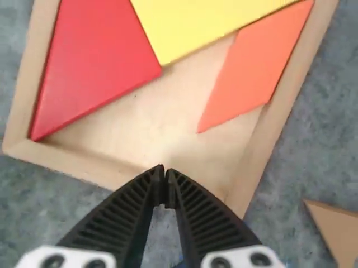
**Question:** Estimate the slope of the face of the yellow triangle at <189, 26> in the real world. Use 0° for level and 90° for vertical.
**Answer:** 2°

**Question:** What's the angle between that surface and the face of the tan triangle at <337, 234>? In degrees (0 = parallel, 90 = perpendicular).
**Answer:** 9°

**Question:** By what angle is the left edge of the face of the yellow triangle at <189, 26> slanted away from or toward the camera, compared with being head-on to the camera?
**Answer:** 5° toward

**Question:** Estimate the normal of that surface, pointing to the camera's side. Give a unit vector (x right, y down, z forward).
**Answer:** [0.04, 0.18, -0.98]

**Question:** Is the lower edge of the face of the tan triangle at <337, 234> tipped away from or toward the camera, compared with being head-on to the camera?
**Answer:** away

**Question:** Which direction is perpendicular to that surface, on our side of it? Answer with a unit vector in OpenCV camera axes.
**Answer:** [-0.10, 0.15, -0.98]

